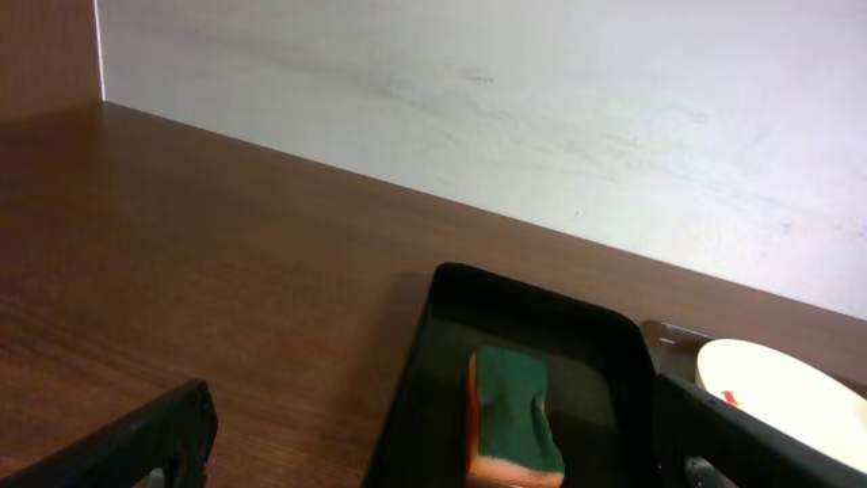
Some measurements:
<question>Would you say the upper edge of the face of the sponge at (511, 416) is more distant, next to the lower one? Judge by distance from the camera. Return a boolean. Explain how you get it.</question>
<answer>Normal (right, down, forward): x=0.19, y=-0.83, z=-0.52
Result: true</answer>
